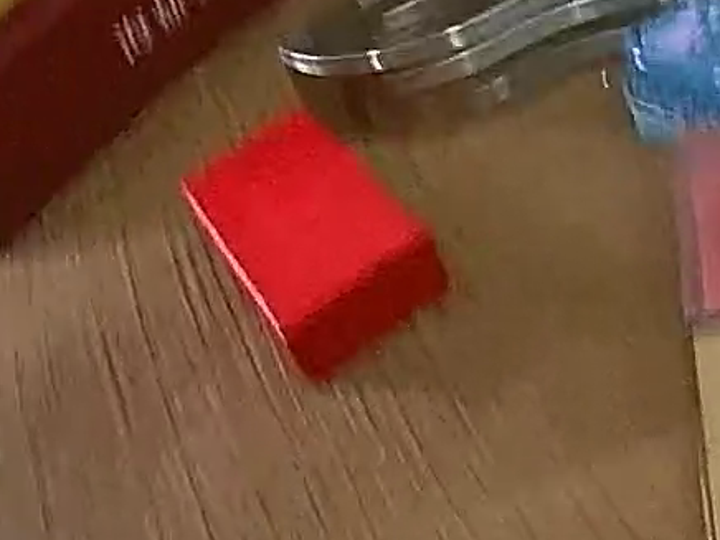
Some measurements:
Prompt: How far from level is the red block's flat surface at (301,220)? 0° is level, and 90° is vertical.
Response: 1 degree

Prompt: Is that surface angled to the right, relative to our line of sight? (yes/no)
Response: no

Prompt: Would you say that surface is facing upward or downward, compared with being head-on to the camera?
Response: upward

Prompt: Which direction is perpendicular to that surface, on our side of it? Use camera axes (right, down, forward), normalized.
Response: (-0.36, -0.69, -0.63)

